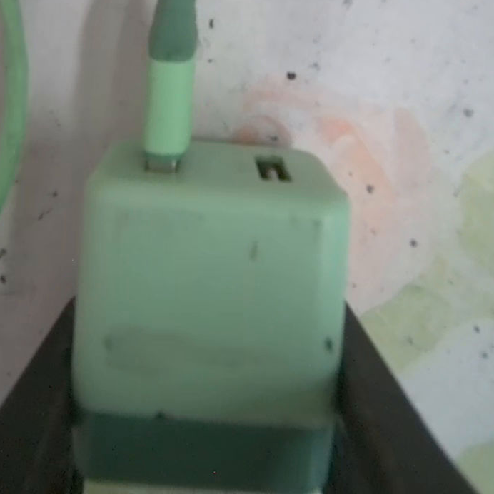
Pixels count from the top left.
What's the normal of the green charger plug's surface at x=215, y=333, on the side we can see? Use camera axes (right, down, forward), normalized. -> x=0.09, y=0.40, z=-0.91
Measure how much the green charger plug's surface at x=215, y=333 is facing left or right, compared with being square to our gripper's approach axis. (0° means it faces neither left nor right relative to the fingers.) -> 0°
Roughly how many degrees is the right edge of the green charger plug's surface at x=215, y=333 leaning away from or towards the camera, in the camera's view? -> 2° away from the camera
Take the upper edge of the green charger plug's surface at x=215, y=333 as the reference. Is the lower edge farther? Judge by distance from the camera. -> yes
